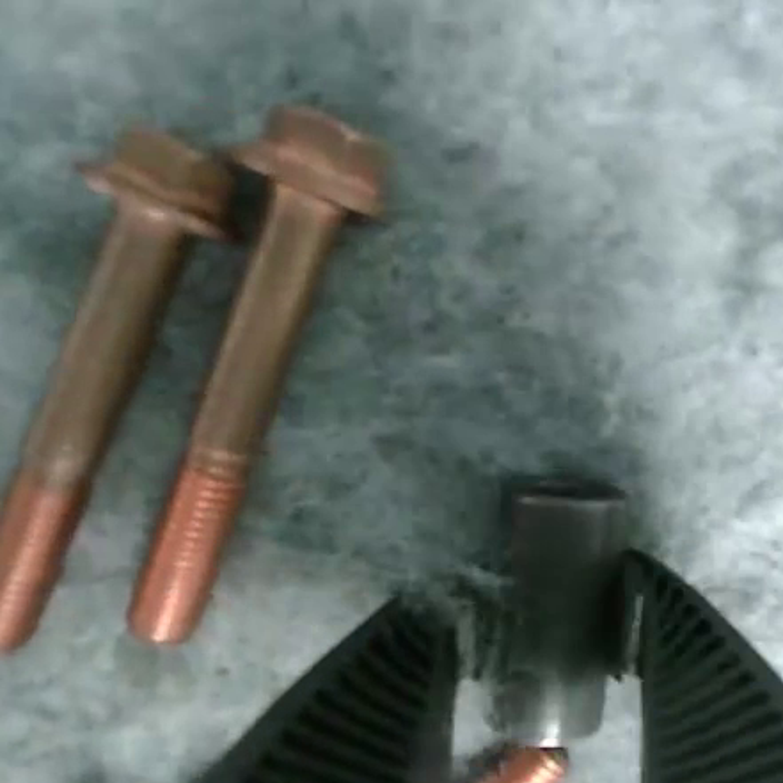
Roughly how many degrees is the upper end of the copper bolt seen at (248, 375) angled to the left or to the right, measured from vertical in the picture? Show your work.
Ends: upper (338, 122); lower (152, 641)
Result: to the right by 20°
